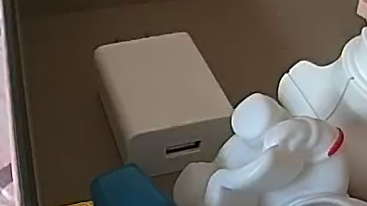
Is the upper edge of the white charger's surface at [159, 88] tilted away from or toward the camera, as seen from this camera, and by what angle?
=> 49 degrees away
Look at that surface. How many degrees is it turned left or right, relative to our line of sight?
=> 2 degrees right
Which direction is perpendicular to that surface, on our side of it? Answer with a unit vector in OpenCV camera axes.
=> (0.05, -0.74, -0.67)
